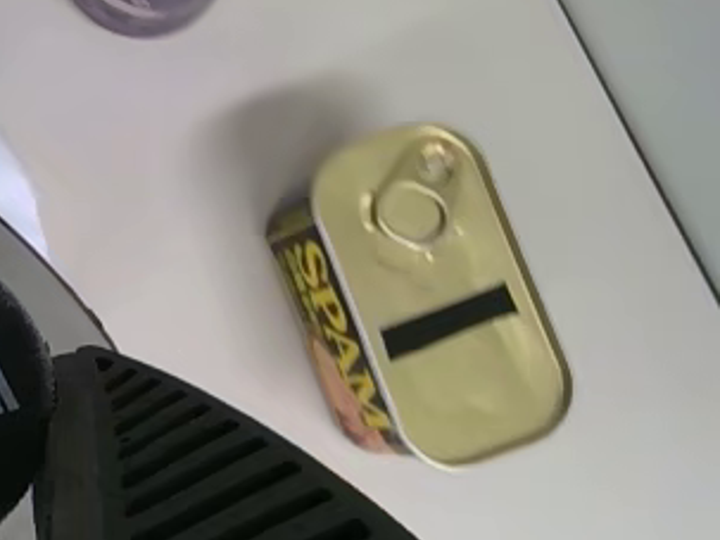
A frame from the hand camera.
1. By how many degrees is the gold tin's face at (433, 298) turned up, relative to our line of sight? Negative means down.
6
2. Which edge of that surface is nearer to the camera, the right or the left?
The left edge.
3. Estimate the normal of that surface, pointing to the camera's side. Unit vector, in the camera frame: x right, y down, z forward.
[0.40, -0.13, -0.91]
